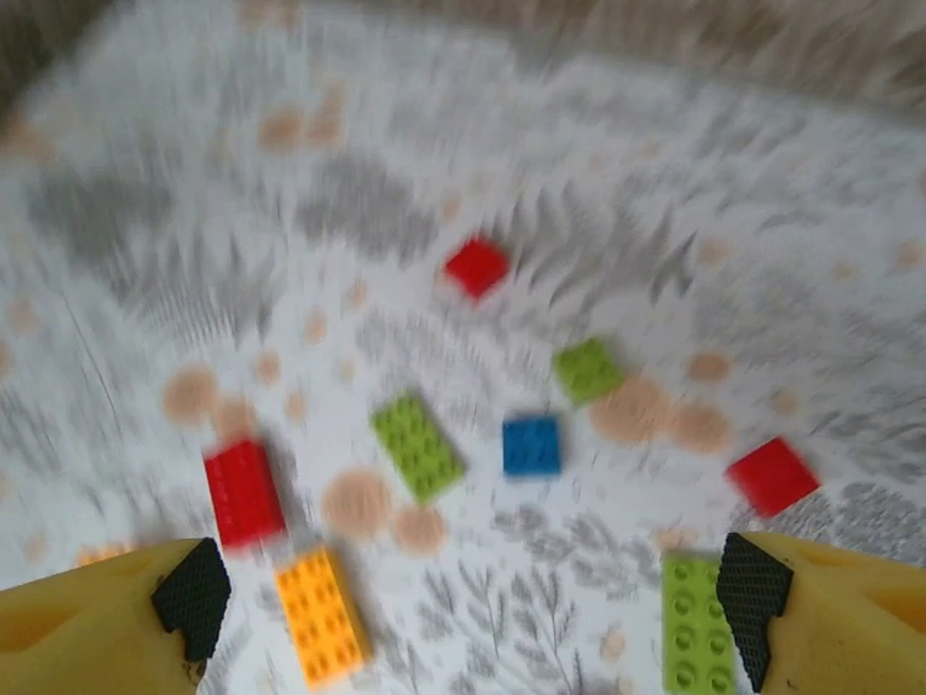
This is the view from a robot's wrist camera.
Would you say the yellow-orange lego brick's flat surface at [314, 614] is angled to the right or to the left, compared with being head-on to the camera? left
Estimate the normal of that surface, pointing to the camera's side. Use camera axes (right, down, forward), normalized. [-0.17, -0.40, -0.90]
